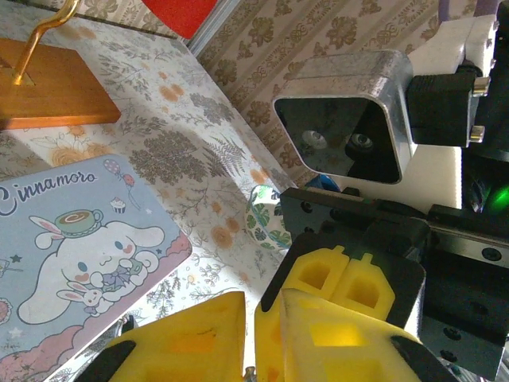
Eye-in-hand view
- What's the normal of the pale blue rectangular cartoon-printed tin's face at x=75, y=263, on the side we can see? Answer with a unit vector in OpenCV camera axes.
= x=0.69, y=-0.54, z=-0.49
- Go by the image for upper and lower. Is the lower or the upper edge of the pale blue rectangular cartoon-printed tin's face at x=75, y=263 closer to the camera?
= the lower edge
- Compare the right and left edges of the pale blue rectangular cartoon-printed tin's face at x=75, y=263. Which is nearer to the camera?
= the left edge
